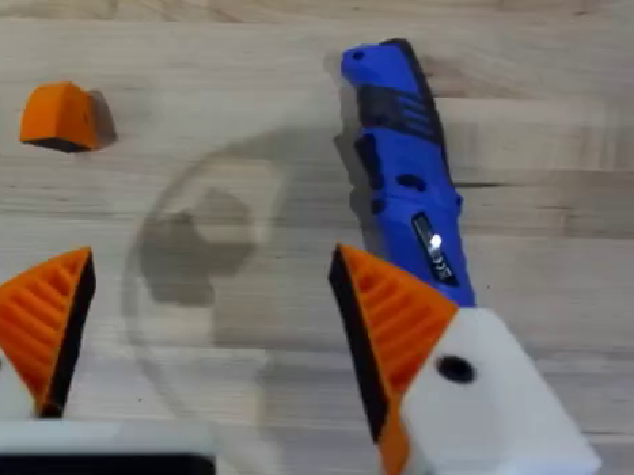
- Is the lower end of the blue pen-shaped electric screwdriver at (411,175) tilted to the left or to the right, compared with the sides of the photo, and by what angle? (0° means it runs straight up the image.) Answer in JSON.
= {"direction": "right", "degrees": 13}
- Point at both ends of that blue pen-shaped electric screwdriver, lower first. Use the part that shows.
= (442,310) and (378,38)
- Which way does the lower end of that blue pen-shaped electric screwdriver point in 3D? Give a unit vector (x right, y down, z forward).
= [0.22, 0.97, 0.06]
